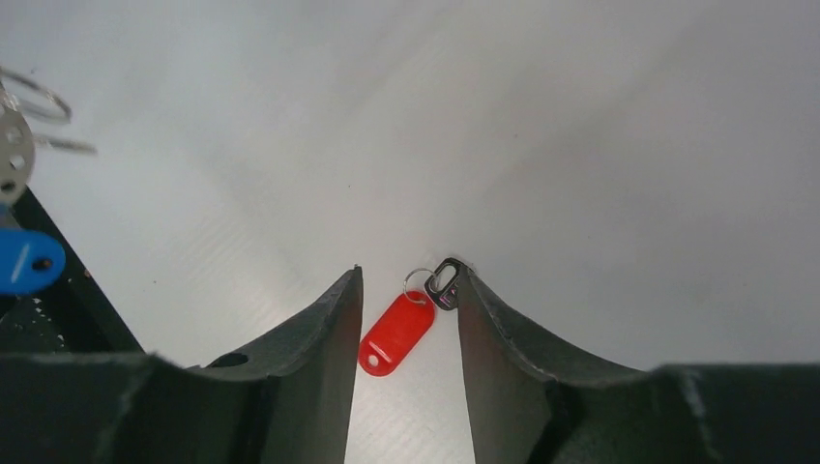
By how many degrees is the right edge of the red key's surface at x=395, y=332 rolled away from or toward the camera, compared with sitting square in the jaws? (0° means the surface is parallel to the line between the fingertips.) Toward the camera by 10°.
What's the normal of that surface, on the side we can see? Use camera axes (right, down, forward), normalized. x=-0.17, y=-0.09, z=-0.98
